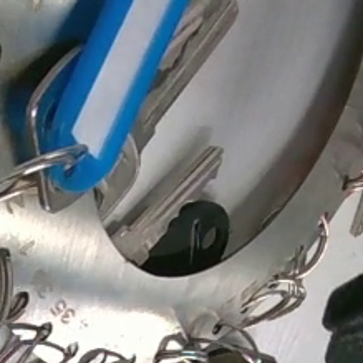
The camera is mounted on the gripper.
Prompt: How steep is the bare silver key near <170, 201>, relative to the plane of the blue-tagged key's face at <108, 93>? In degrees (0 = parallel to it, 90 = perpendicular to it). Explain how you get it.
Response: Ends: upper <220, 148>; lower <121, 253>
Axis, lower to upper (right, down, forward): [0.63, -0.64, 0.44]
Other normal: [0.63, 0.21, -0.75]
Result: 4 degrees.

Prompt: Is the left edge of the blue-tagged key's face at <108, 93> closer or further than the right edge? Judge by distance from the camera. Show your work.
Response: Normal (right, down, forward): [0.63, 0.21, -0.75]
Result: Closer.

